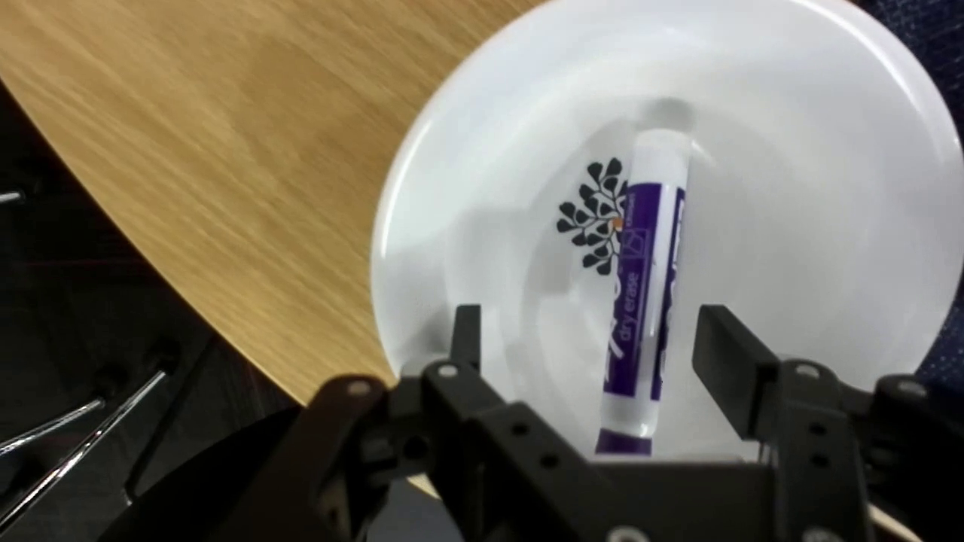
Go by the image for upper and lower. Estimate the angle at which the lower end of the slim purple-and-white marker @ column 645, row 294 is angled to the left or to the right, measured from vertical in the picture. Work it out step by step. Ends: lower column 625, row 458; upper column 665, row 130
Result: 7 degrees to the left
